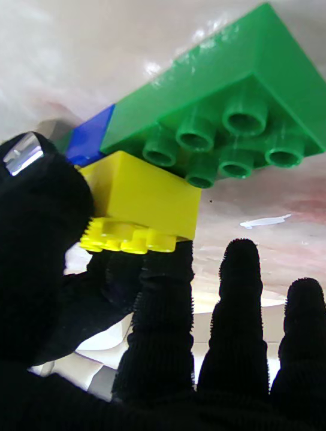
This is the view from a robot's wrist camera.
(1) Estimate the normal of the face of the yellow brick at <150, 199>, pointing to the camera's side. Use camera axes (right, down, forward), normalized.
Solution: (0.59, -0.01, -0.81)
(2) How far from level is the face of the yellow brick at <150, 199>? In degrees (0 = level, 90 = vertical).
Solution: 84°
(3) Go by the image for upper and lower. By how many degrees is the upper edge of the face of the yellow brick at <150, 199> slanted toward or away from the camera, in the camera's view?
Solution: away from the camera by 4°
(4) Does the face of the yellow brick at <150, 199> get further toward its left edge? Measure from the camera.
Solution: nope
